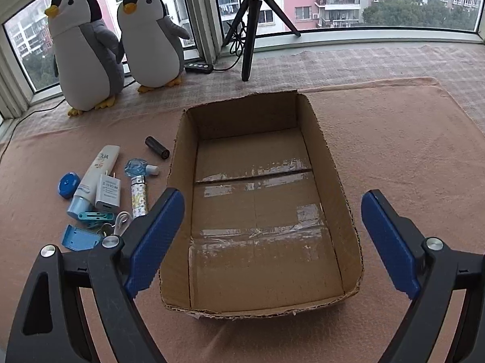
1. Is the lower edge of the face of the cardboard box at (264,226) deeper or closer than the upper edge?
Closer.
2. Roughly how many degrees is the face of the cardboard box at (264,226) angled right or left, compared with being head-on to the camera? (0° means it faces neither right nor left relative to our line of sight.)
Left by 7°.
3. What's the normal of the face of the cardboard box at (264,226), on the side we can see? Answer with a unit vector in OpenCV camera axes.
(-0.17, -0.55, -0.82)
